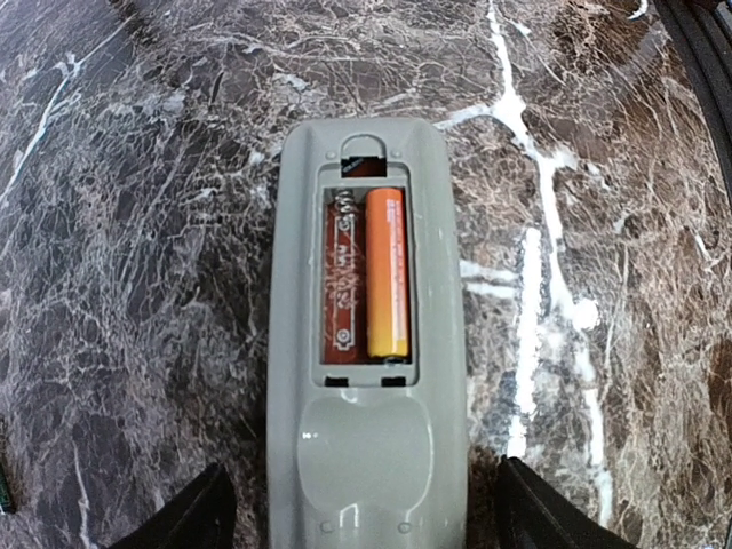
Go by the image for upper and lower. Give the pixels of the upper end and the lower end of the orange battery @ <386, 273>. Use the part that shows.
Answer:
<383, 188> and <388, 358>
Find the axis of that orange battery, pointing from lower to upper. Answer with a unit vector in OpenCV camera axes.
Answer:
(-0.01, -0.96, 0.28)
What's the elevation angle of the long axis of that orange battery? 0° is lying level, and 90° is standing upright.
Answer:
1 degree
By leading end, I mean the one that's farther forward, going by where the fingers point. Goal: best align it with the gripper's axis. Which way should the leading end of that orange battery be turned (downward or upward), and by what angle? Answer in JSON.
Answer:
{"turn": "down", "degrees": 50}
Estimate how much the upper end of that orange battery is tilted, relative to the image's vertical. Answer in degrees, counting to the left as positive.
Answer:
2
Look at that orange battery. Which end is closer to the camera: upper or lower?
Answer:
lower
